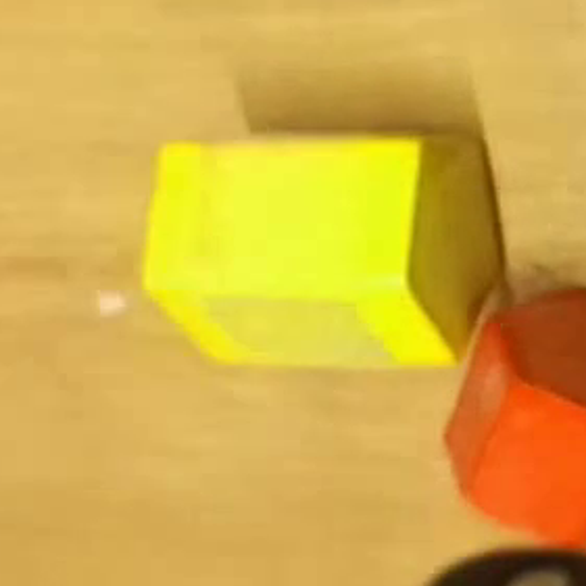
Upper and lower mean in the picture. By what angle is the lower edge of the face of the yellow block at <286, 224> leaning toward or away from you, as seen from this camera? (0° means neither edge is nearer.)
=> Toward by 13 degrees.
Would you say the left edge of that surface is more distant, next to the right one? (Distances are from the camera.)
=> Yes.
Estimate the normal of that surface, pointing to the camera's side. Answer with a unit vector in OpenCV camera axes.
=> x=-0.42, y=-0.17, z=-0.89
